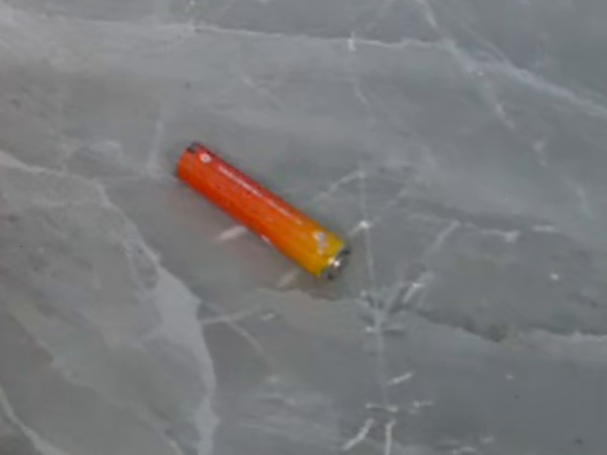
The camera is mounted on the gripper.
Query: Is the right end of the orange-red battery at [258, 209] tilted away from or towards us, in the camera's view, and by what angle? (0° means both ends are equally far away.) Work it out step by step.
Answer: Ends: right [339, 267]; left [181, 154]
Axis, left to right (right, down, forward): x=0.79, y=0.54, z=-0.29
Result: 19° towards us
